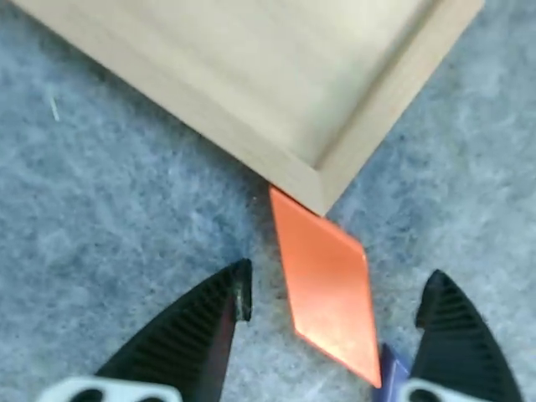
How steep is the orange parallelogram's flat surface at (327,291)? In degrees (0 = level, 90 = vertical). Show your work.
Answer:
Normal (right, down, forward): x=0.02, y=0.20, z=-0.98
Up: x=0.05, y=0.25, z=-0.97
Result: 4°
